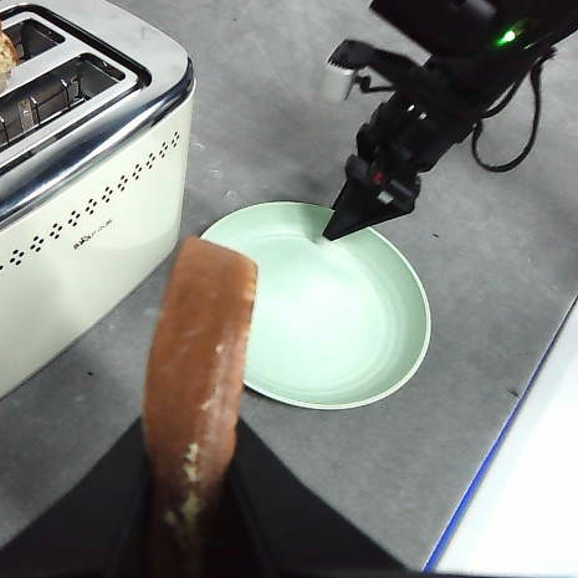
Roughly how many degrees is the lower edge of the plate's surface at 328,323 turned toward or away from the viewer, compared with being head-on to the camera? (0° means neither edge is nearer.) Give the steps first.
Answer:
Normal (right, down, forward): [0.22, -0.59, -0.78]
Result: 34° toward
